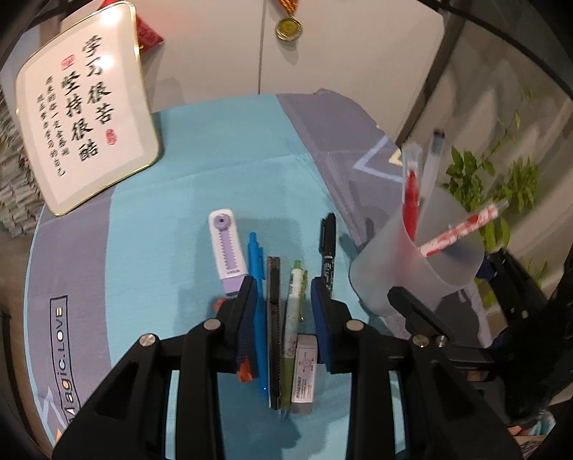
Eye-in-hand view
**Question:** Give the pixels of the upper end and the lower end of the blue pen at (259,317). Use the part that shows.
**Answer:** (256,232) and (265,400)

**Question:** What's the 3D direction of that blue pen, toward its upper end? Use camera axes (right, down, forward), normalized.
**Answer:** x=-0.08, y=-0.86, z=0.50

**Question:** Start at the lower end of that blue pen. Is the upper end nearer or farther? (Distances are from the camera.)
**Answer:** Farther.

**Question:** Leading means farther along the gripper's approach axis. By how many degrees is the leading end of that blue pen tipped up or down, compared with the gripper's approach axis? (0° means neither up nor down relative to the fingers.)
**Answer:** 44 degrees up.

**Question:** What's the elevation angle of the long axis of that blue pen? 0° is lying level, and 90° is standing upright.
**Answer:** 1 degree.

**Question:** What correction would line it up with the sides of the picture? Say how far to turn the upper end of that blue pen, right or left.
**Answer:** Turn it 3 degrees right.

